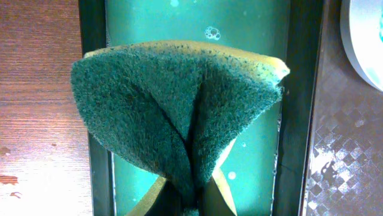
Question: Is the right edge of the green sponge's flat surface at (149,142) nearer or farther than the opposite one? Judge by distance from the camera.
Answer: Nearer

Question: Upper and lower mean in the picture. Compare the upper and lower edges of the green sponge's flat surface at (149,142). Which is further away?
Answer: The lower edge

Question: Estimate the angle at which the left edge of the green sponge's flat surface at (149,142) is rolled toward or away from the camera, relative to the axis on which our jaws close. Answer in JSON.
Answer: {"direction": "away", "degrees": 4}

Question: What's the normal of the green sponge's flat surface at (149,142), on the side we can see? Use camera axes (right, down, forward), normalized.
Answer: [-0.08, 0.20, -0.98]

